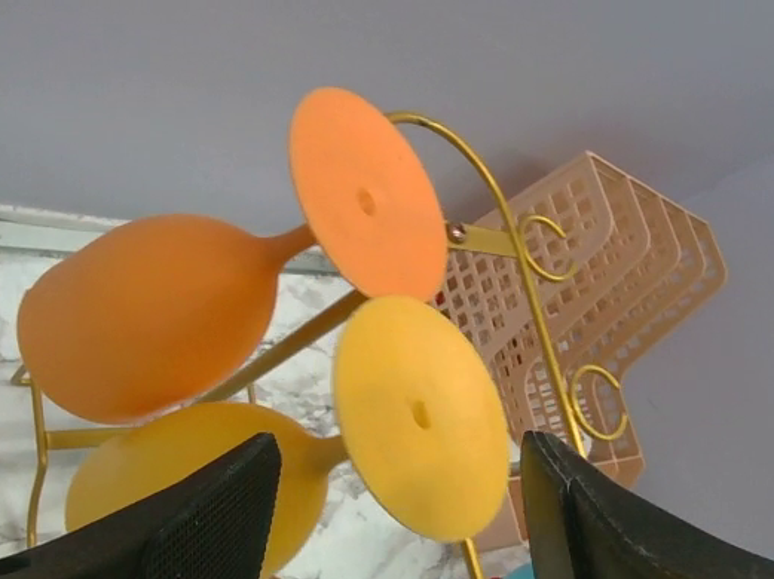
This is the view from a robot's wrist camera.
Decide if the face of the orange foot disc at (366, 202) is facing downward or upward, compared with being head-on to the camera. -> Up.
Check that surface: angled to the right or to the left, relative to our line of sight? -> Right.
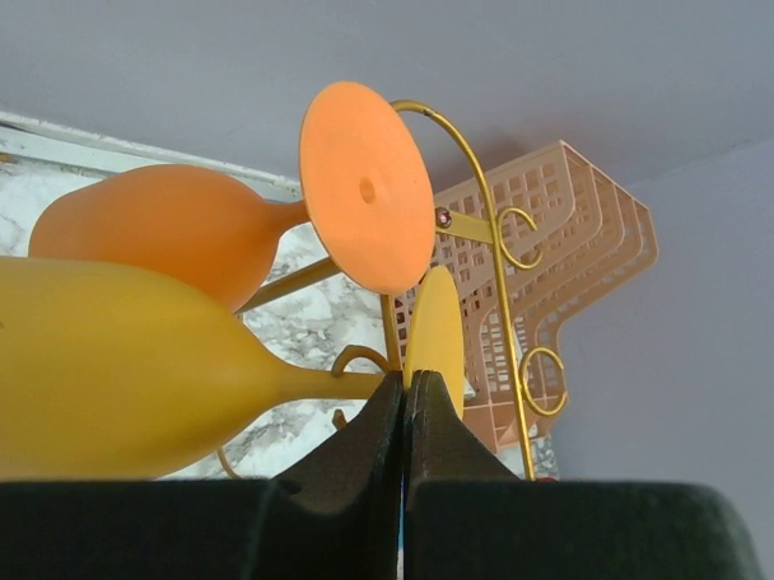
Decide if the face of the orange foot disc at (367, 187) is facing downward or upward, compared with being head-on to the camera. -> Up.
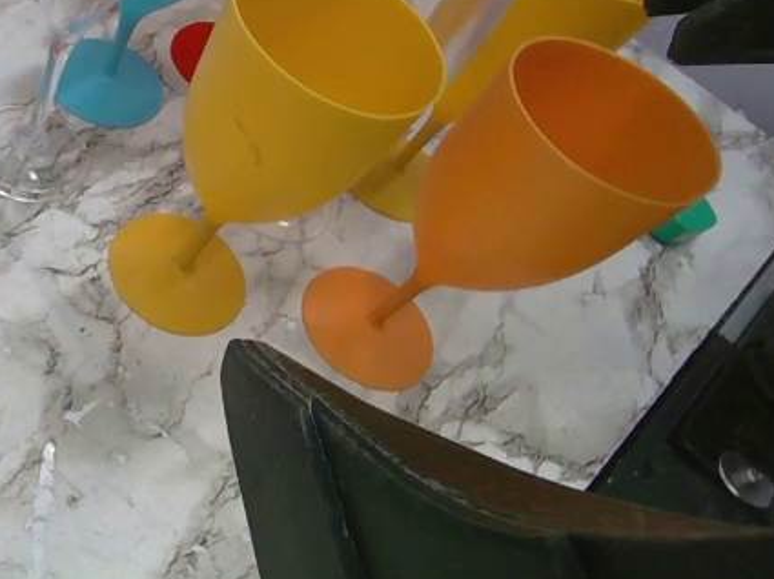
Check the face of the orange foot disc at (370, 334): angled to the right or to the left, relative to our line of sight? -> Right.
